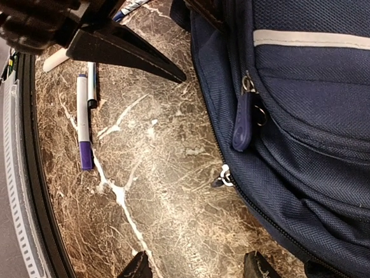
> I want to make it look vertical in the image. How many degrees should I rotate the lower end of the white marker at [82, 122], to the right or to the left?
turn it 3 deg left
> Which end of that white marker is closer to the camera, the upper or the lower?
lower
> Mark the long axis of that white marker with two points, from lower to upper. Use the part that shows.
[87, 170] and [81, 74]
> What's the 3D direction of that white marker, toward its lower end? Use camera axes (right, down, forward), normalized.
[0.22, 0.93, -0.28]
